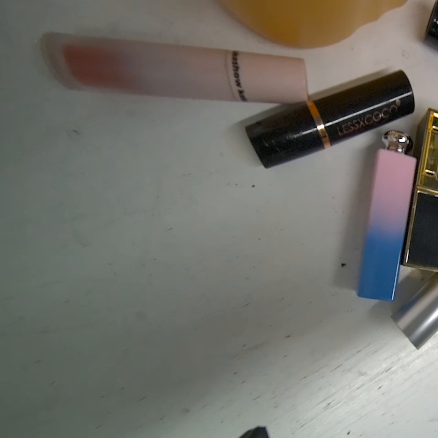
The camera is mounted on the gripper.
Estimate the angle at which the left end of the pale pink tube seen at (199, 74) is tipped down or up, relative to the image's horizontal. up by 5 deg
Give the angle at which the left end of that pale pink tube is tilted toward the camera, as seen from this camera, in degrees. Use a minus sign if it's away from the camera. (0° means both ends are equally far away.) -21
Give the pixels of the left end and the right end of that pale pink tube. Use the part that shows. (46, 60) and (306, 83)
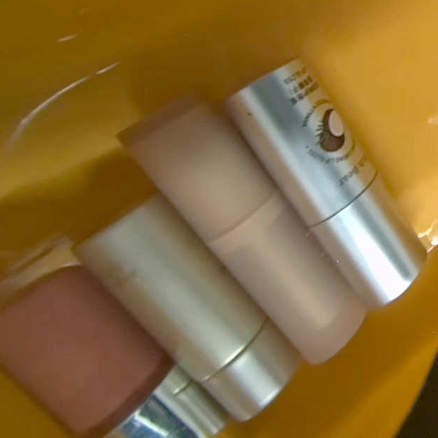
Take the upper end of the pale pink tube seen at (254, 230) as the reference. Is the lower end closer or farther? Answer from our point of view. farther
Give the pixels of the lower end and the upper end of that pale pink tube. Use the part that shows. (342, 347) and (163, 108)
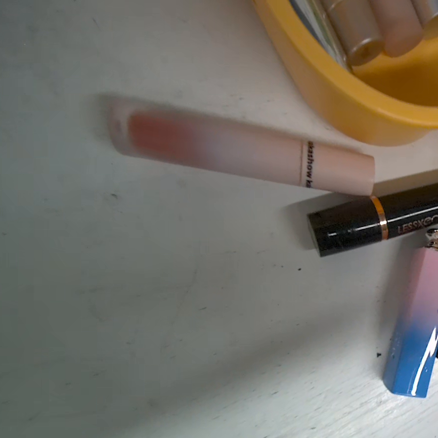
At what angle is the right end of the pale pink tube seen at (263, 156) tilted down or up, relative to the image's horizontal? down by 11 deg
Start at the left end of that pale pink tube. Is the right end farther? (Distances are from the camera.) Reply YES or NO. NO
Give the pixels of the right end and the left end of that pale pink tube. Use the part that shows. (374, 178) and (108, 126)
